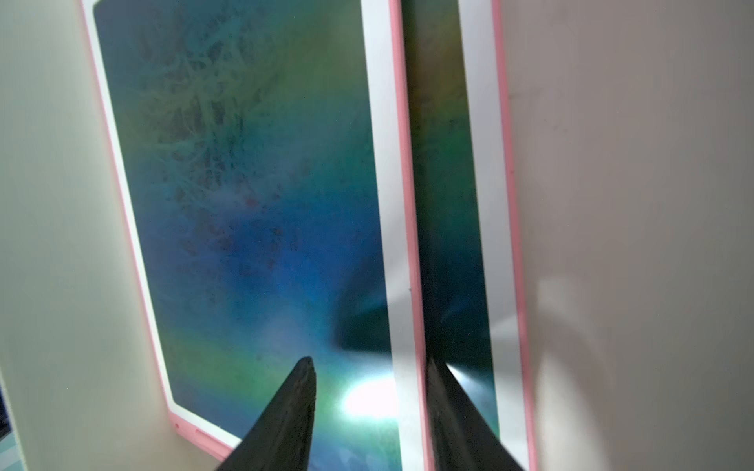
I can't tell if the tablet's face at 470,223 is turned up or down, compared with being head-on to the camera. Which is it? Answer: down
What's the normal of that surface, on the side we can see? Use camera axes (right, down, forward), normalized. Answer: (-0.40, 0.19, -0.90)
